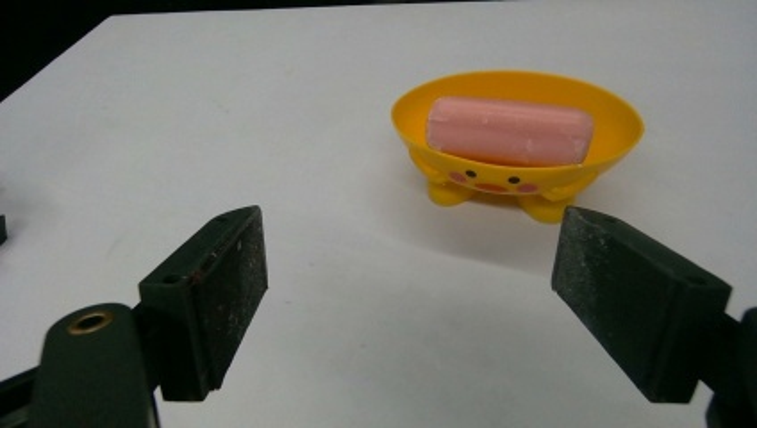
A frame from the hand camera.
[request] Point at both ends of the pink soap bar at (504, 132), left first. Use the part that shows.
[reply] (427, 123) and (590, 141)
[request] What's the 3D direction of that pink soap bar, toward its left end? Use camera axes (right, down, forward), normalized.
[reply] [-0.93, -0.18, 0.33]
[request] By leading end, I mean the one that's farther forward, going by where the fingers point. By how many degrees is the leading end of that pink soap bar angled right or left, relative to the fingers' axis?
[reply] 68 deg left.
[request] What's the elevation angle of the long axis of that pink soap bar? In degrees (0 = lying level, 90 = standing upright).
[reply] 1 deg.
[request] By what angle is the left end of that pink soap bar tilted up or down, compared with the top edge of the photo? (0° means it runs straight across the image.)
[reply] 6 deg up.
